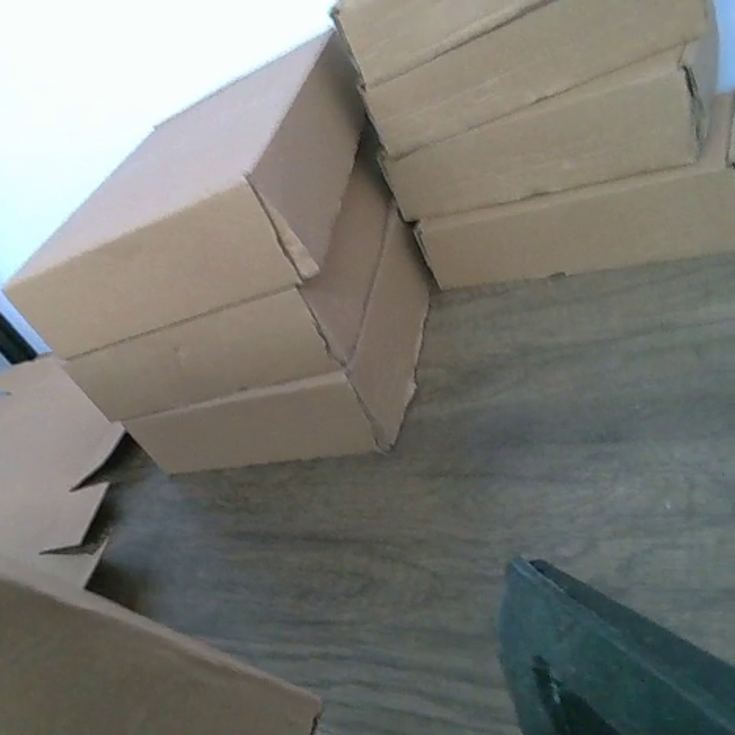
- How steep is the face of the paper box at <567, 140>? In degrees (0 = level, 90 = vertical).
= 75°.
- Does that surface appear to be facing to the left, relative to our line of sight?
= Yes.
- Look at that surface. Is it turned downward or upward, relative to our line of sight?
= Down.
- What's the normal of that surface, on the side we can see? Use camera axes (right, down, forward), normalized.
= (-0.46, 0.48, -0.75)
